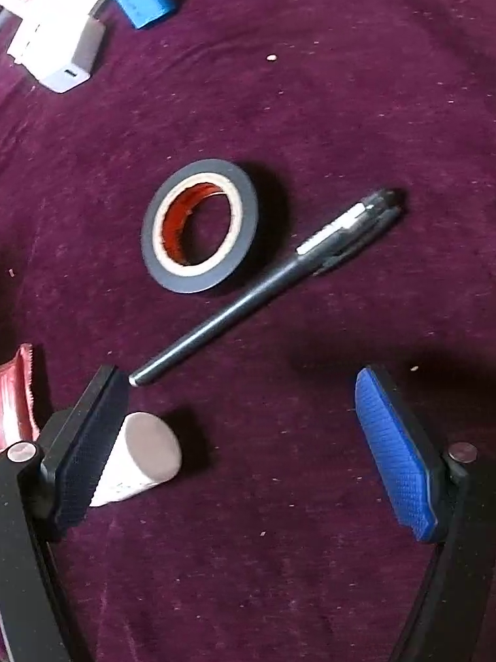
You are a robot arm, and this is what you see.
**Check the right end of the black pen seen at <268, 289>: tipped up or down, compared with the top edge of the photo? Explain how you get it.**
Ends: right <405, 191>; left <129, 383>
Result: up

